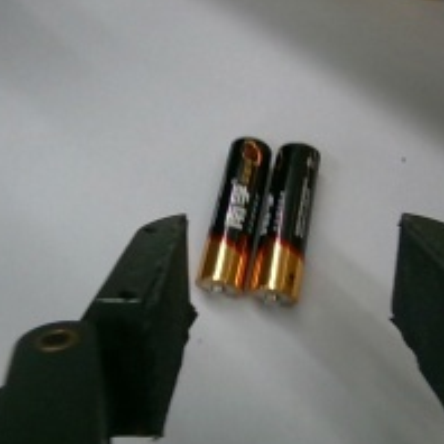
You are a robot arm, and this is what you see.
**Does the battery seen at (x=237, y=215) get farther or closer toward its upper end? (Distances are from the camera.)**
farther

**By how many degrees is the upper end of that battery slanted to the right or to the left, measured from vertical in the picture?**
right by 12°

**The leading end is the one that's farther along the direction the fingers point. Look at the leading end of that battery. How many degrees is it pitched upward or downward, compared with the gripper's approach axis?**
up by 50°

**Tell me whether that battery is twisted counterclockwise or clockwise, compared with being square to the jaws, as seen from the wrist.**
CW

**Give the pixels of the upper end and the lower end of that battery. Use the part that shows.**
(x=254, y=138) and (x=220, y=293)

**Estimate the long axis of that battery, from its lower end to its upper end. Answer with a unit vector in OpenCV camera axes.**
x=0.21, y=-0.91, z=0.36

